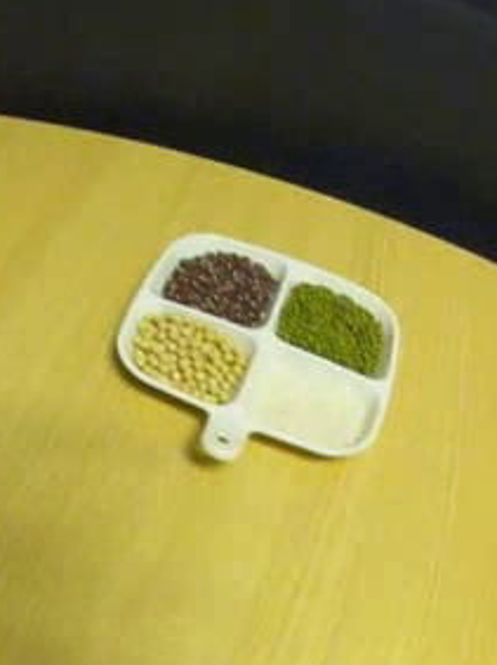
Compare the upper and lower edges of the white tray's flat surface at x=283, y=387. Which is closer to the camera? Lower.
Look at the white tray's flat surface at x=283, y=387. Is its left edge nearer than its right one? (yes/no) Yes.
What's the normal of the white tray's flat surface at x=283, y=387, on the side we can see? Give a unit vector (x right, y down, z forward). x=0.22, y=-0.68, z=-0.70
